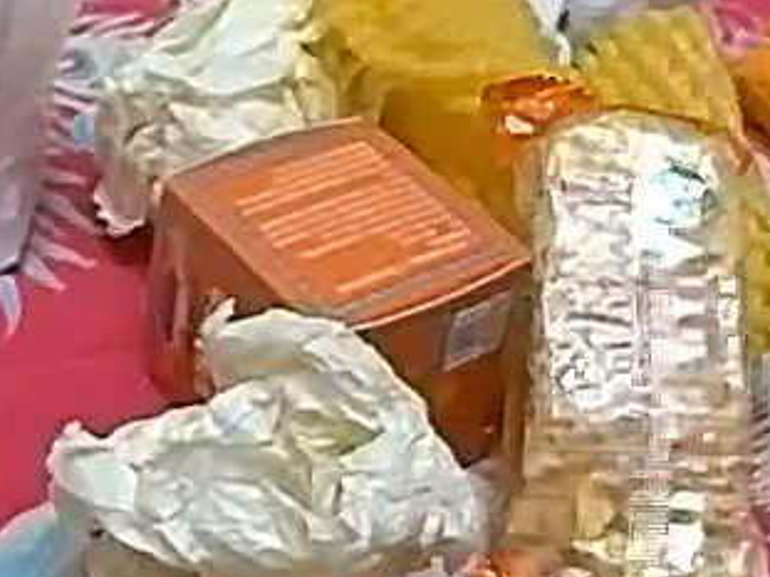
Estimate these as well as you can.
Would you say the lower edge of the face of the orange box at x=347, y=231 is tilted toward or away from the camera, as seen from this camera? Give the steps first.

Normal (right, down, forward): (0.15, -0.77, -0.62)
Result: toward

